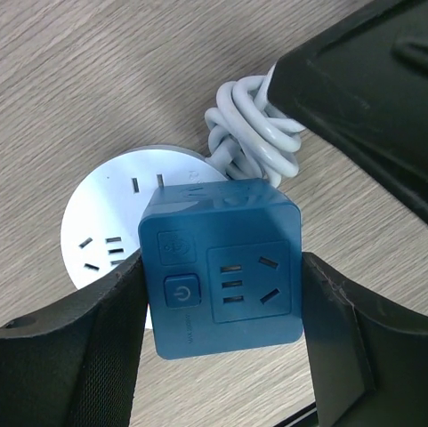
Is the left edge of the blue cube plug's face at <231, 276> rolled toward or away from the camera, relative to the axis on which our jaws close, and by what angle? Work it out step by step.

Normal (right, down, forward): x=0.04, y=0.21, z=-0.98
Line between the fingertips: x=1.00, y=0.00, z=-0.05
Result: Toward by 5 deg.

